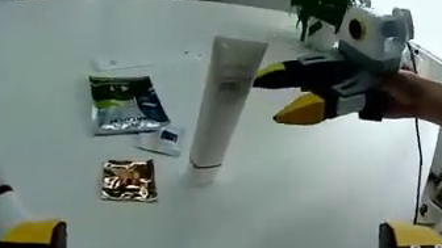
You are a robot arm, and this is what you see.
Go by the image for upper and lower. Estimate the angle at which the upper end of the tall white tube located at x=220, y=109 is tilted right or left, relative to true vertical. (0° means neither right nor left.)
0°.
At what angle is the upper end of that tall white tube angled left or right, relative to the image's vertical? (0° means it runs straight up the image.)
Right by 17°.
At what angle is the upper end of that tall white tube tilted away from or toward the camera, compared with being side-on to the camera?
Toward the camera by 32°.
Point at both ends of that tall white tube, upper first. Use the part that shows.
x=242, y=36 and x=197, y=182
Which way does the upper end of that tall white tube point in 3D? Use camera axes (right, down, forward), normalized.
(0.26, -0.81, -0.53)
